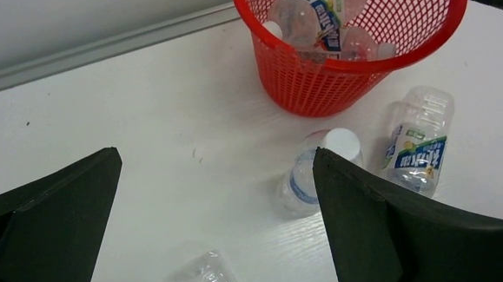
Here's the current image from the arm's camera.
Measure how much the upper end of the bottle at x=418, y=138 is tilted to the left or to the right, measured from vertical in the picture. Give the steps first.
Ends: upper x=433, y=88; lower x=403, y=188
Result: 17° right
